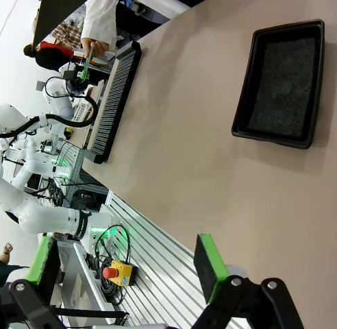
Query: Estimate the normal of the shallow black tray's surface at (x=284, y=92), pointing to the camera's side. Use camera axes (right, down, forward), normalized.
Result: [-0.80, -0.26, -0.55]
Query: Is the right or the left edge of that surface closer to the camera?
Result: The right edge
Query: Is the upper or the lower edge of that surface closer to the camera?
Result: The lower edge
